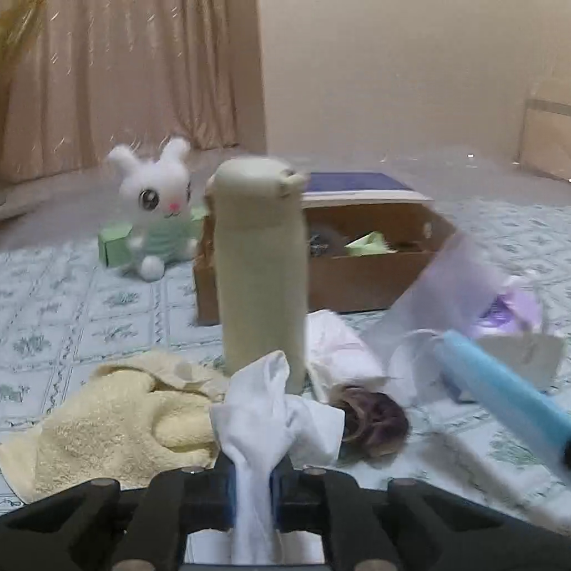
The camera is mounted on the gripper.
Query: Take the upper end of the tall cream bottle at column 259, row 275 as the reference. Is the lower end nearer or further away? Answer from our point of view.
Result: Further away
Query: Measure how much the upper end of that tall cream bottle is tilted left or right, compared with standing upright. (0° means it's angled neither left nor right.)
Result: 2° right
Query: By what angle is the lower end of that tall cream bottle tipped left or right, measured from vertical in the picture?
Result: 2° right
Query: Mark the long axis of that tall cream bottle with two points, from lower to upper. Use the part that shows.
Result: column 262, row 394 and column 256, row 156
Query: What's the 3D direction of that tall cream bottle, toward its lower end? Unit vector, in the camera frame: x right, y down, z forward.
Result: x=0.00, y=0.92, z=0.39
